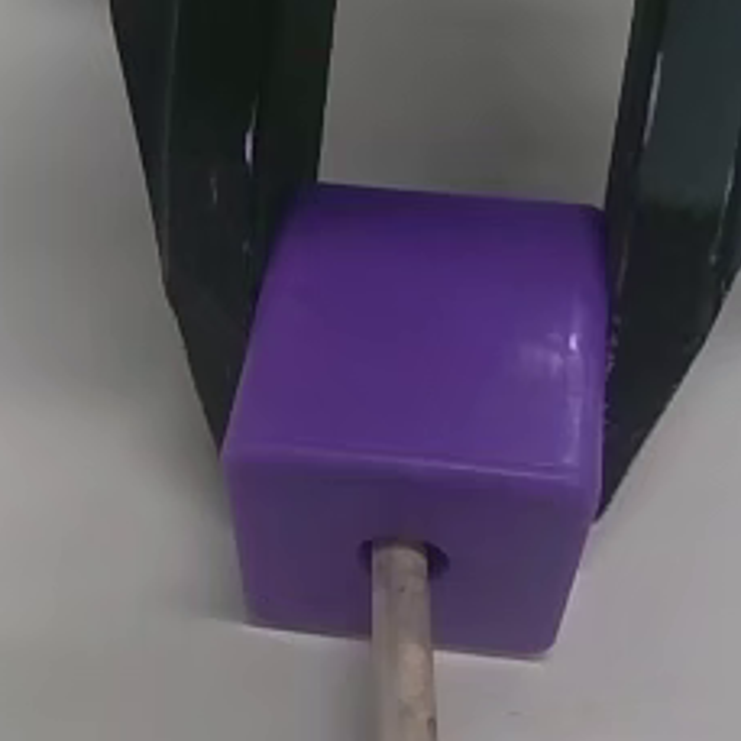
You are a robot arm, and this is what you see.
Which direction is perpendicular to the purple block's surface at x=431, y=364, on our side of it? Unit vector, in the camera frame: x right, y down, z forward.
[-0.01, -0.60, -0.80]

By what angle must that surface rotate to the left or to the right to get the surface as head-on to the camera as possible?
turn it 2 deg left

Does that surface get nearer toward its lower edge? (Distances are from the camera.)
yes

